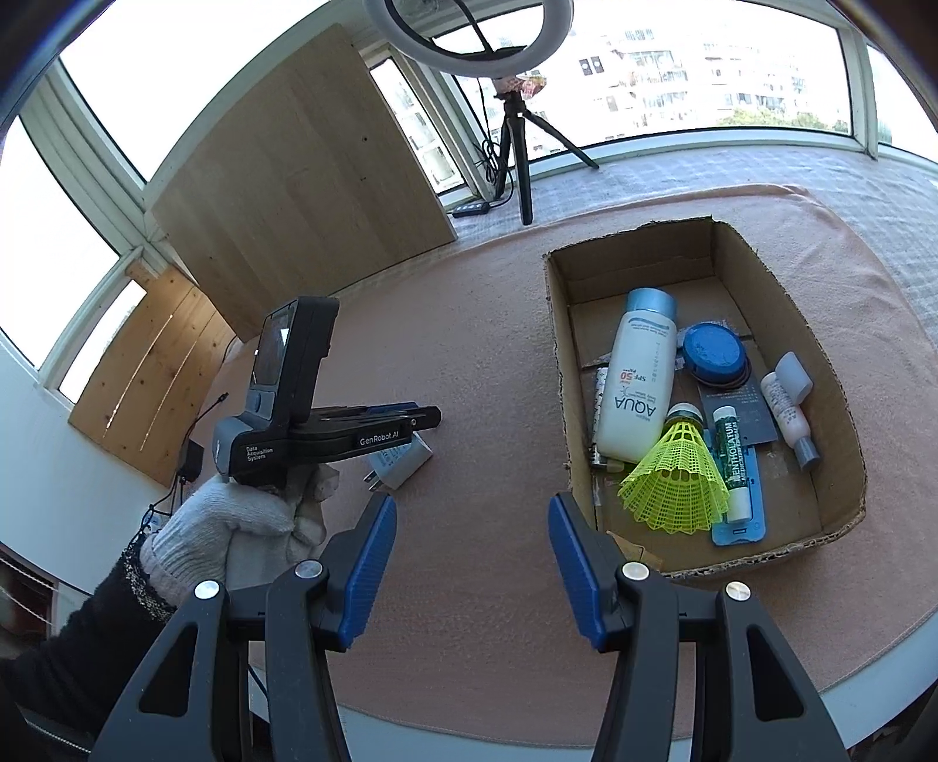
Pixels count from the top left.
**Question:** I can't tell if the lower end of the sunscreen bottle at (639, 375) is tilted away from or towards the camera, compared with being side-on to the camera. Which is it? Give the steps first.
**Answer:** Ends: lower (619, 462); upper (653, 288)
Axis, upper to lower (right, down, forward): x=-0.39, y=0.83, z=-0.40
Result: Towards the camera

